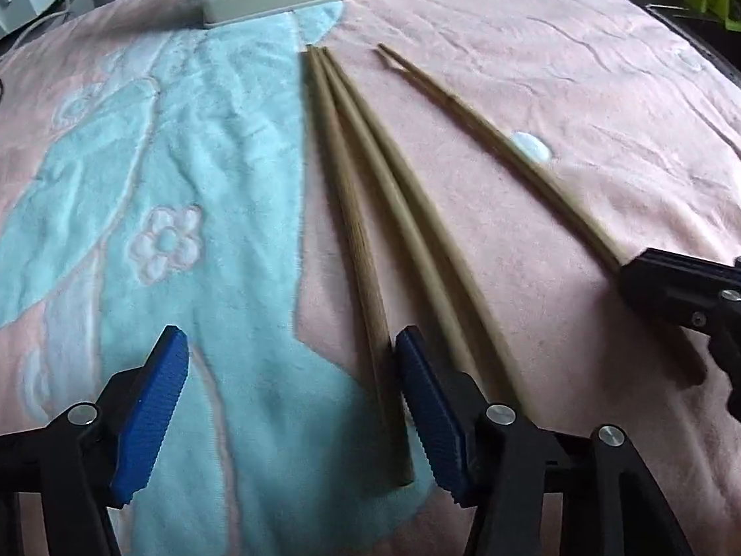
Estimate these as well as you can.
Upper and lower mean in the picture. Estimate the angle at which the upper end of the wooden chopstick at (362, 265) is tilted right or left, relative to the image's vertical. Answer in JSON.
{"direction": "left", "degrees": 12}

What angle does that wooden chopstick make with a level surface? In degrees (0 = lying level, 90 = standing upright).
1 degree

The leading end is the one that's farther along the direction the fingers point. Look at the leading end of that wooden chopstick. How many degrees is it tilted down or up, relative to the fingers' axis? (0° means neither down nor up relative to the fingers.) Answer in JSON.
{"direction": "up", "degrees": 37}

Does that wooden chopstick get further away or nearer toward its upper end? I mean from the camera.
further away

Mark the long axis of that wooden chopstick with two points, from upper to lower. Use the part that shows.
(308, 47) and (404, 485)

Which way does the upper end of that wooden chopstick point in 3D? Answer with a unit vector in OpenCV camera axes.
(-0.19, -0.86, 0.48)

